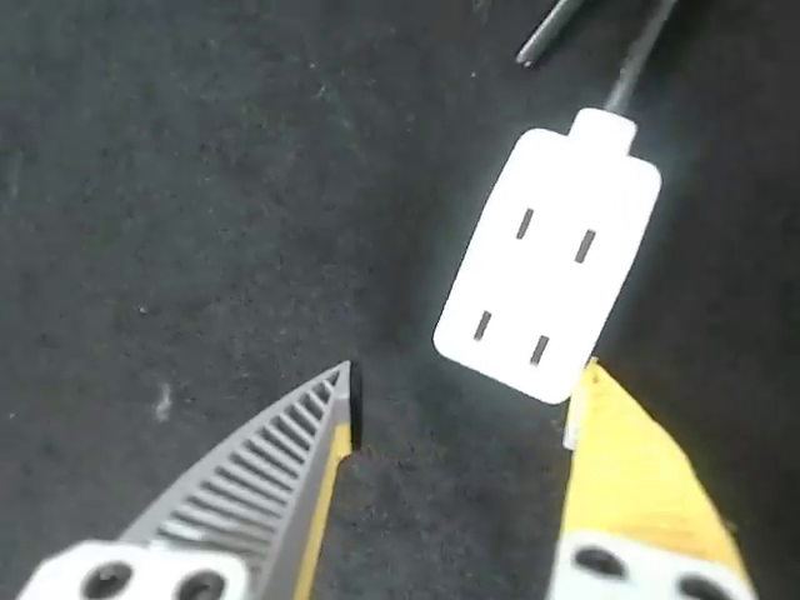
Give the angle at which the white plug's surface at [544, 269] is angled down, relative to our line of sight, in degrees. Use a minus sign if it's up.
3
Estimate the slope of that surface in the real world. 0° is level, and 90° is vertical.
2°.
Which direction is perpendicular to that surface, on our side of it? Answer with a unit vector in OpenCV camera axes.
(-0.15, 0.10, -0.98)
